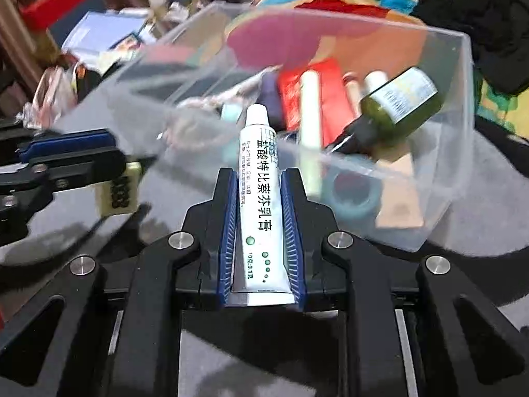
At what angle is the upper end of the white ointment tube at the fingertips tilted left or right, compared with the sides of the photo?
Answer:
left by 2 degrees
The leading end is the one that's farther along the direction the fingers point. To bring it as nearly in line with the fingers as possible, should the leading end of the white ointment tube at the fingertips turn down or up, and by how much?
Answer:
turn it down by 23 degrees
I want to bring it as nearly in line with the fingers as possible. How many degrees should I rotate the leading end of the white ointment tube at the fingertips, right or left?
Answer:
turn it right by 1 degree
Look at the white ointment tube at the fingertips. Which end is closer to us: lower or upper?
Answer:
lower
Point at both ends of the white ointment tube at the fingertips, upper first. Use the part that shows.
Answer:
<256, 104> and <263, 293>
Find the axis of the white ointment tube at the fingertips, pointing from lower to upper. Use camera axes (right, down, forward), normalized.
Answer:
(-0.04, -0.83, 0.56)
